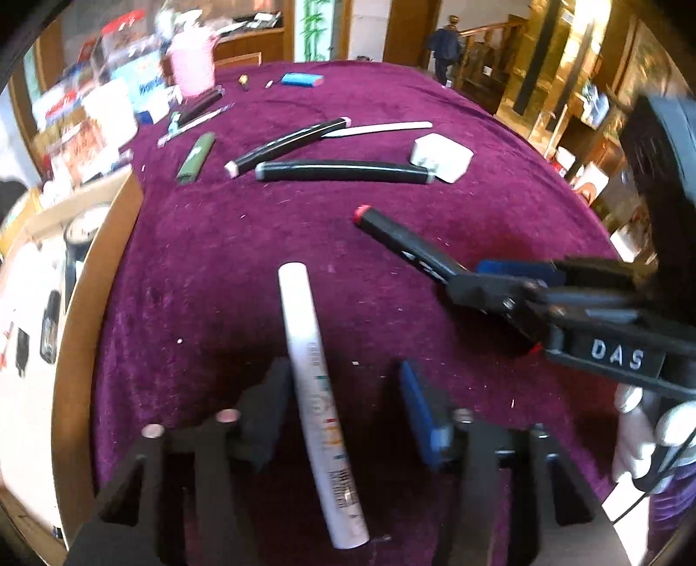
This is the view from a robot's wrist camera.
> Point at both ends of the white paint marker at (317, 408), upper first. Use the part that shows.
(291, 263) and (354, 547)
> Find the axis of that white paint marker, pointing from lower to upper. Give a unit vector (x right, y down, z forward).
x=-0.23, y=-0.81, z=0.53
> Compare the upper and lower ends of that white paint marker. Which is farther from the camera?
Upper
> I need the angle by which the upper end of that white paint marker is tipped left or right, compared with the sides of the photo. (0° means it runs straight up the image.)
Left by 12°
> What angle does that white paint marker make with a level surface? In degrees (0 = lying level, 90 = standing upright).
1°
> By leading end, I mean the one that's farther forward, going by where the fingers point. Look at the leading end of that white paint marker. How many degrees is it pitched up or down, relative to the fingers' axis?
Up by 44°
